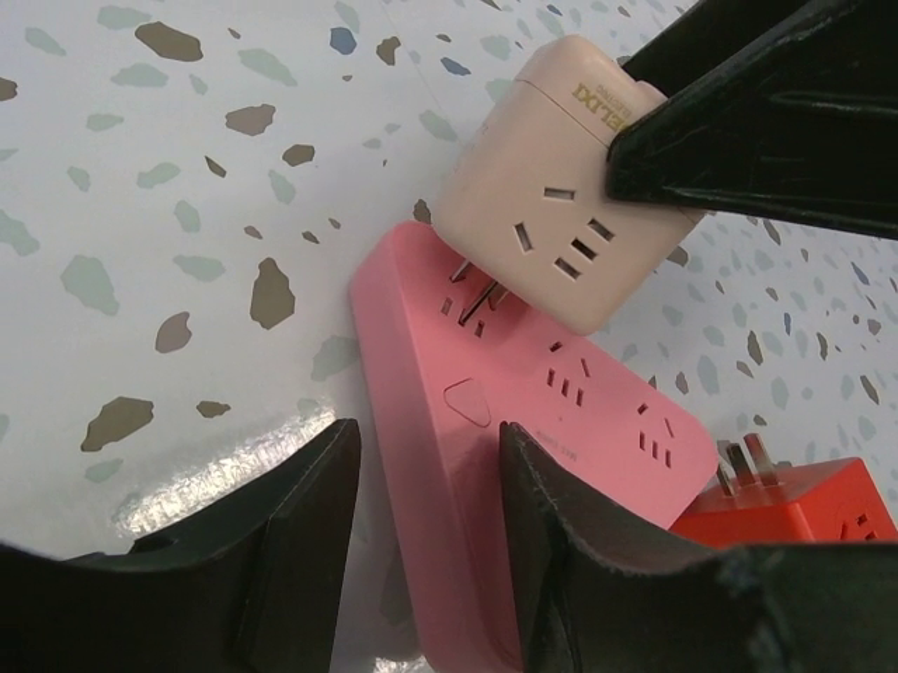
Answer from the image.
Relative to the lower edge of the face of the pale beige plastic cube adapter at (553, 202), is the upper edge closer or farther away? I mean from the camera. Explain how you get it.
Normal (right, down, forward): x=-0.10, y=0.43, z=-0.90
Result: Closer.

